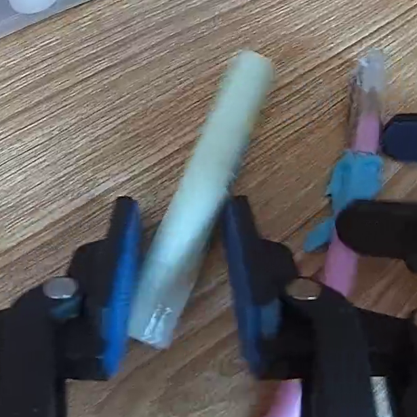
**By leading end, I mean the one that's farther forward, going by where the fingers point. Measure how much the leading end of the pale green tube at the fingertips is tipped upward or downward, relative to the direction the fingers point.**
upward by 40°

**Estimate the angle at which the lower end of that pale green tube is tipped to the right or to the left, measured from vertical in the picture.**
to the left by 22°

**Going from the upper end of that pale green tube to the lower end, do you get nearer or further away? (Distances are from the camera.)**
nearer

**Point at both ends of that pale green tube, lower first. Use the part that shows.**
139,340 and 255,53

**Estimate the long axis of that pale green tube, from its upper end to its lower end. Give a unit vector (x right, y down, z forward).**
[-0.33, 0.88, -0.35]

